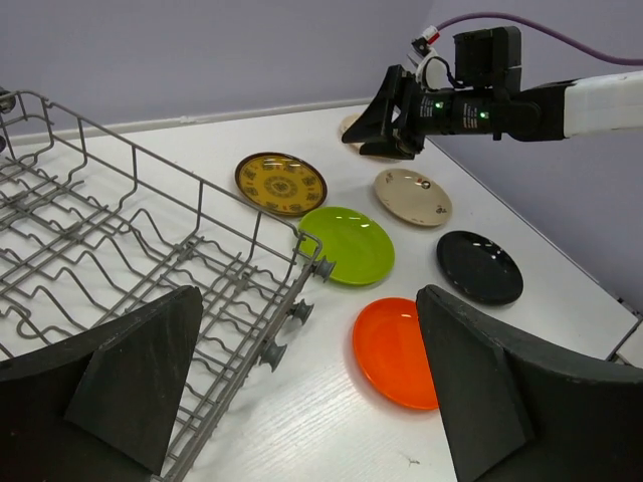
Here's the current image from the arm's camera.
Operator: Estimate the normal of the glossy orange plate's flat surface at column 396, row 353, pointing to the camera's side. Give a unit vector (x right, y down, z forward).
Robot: (0.26, -0.68, -0.69)
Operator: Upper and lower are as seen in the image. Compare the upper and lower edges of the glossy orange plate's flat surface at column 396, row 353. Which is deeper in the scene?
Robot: The upper edge
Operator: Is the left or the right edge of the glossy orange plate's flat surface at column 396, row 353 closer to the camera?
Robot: The left edge
